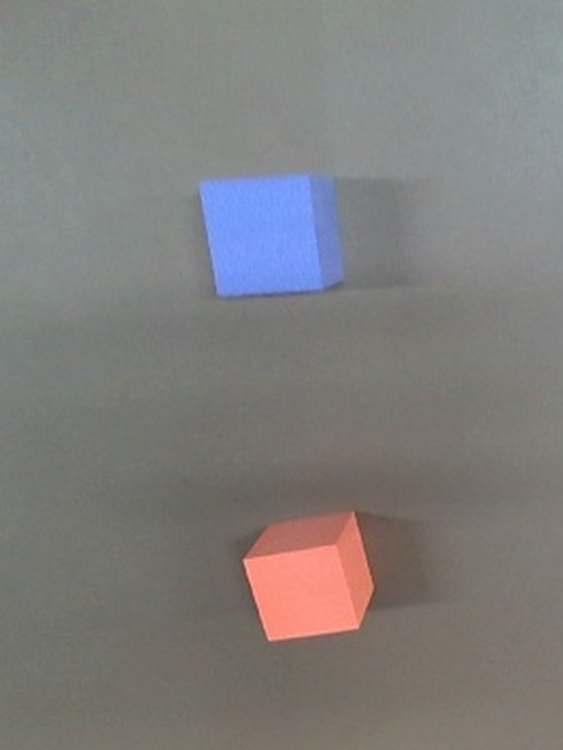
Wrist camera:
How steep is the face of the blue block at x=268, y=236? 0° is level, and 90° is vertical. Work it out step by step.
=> Normal (right, down, forward): x=-0.28, y=0.23, z=-0.93
Up: x=-0.26, y=0.21, z=-0.94
Result: 1°
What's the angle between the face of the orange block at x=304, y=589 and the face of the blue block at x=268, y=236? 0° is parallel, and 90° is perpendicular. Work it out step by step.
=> Normal (right, down, forward): x=-0.26, y=0.20, z=-0.95
Other normal: x=-0.28, y=0.23, z=-0.93
Result: 2°
